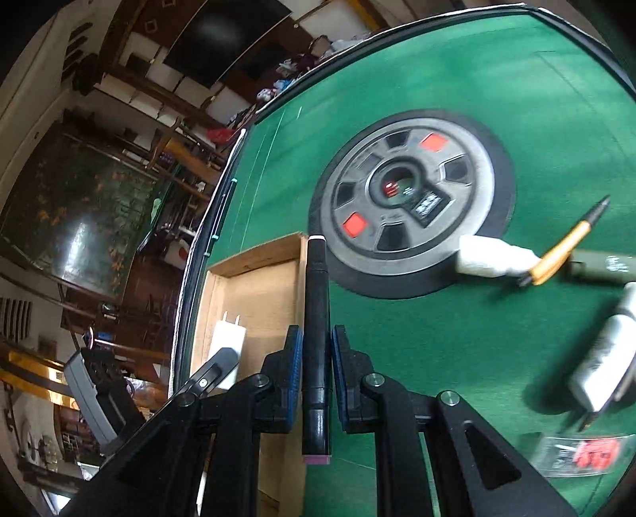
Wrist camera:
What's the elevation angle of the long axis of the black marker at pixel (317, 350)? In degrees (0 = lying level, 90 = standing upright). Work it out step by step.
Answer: Ends: upper (317, 236); lower (316, 463)
Axis, lower to upper (right, down, forward): (0.00, -0.79, 0.61)
Up: (-0.62, -0.35, -0.70)
Result: 9°
